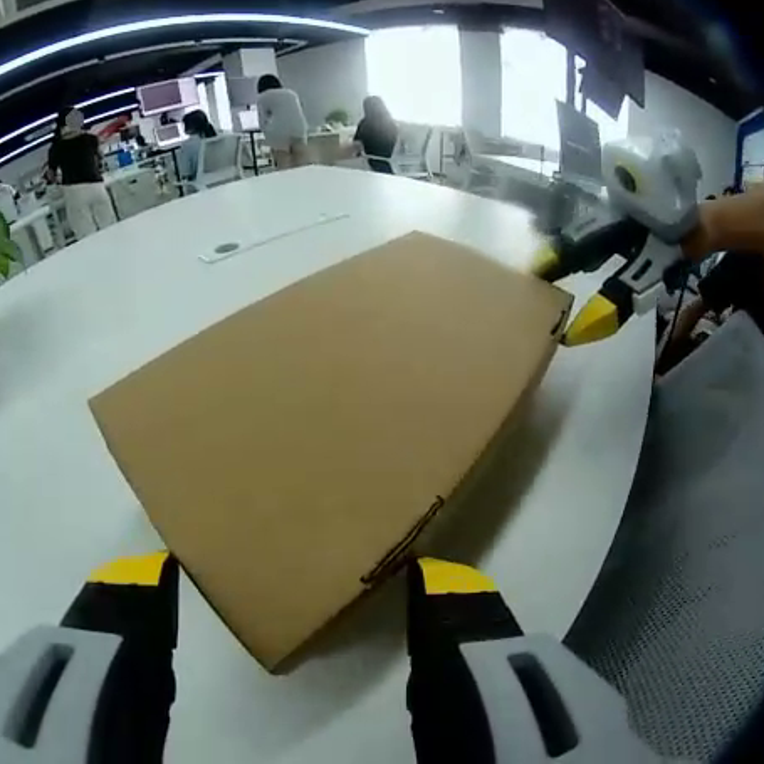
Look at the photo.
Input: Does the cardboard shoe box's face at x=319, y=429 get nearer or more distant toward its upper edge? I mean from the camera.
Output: More distant
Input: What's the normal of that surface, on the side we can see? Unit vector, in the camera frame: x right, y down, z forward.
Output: (0.10, -0.71, -0.70)
